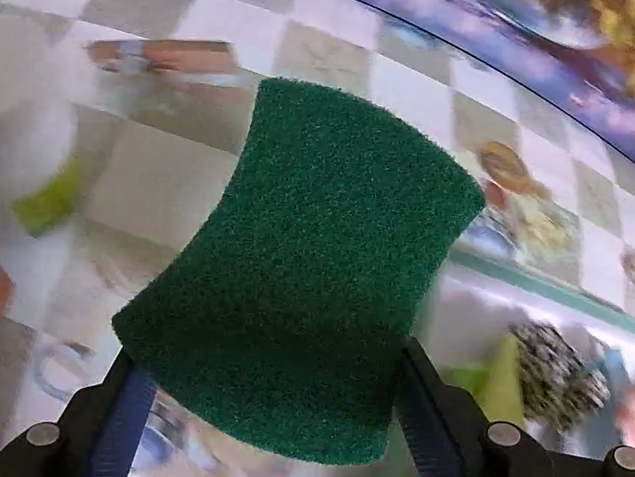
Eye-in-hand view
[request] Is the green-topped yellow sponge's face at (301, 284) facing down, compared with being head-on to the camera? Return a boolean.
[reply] false
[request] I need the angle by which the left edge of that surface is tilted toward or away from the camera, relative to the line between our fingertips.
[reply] 6 degrees toward
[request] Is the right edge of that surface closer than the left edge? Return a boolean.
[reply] false
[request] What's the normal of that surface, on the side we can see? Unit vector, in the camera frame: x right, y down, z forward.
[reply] x=0.23, y=-0.24, z=-0.94
